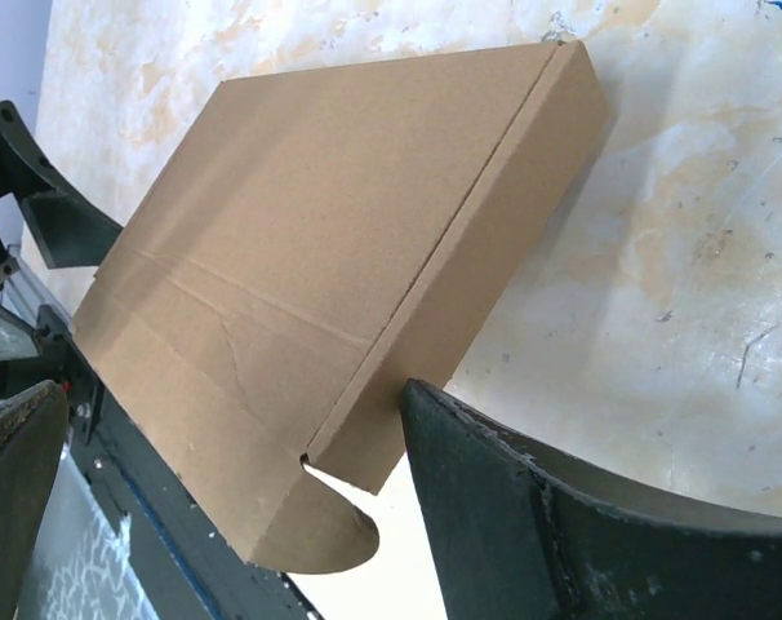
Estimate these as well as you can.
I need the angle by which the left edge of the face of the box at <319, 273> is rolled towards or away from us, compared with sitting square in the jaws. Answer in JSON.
{"direction": "away", "degrees": 43}
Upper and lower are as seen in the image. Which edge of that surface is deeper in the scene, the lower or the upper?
Upper
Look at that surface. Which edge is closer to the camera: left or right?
Right
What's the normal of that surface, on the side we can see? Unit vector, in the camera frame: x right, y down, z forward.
x=-0.51, y=-0.45, z=-0.74
